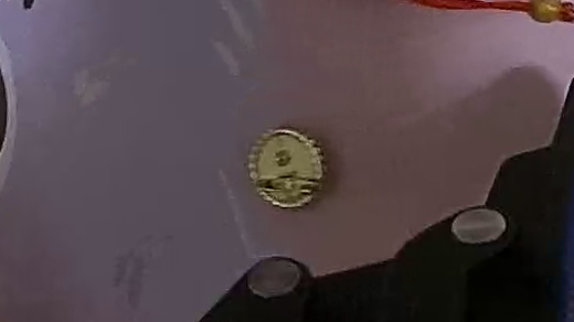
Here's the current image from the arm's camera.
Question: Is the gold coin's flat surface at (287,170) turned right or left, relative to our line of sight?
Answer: Left

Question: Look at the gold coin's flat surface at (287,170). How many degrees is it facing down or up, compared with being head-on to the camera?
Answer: Up by 4 degrees

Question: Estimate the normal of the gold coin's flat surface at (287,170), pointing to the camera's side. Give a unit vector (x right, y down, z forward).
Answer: x=-0.47, y=-0.07, z=-0.88

